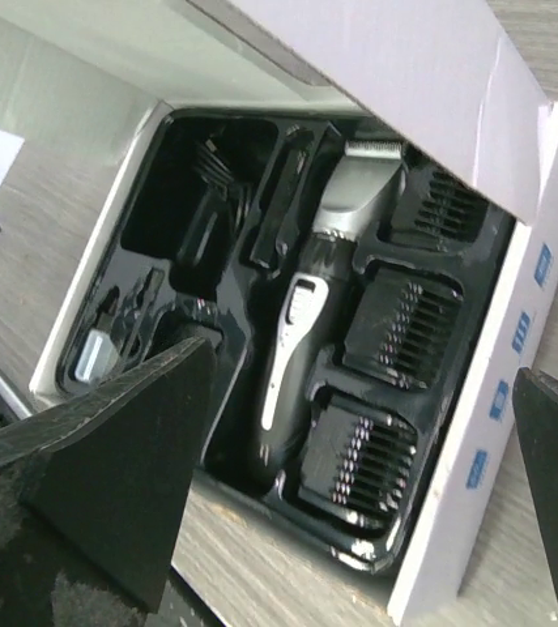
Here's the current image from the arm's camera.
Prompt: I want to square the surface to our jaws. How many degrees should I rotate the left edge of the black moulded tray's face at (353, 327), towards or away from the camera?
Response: turn it 31 degrees towards the camera

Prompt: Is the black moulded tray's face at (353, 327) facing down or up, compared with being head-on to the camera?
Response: up

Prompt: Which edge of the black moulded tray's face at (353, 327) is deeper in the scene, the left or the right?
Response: left

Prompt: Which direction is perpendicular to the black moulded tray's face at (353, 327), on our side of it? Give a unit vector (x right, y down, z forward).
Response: (-0.62, -0.29, -0.73)

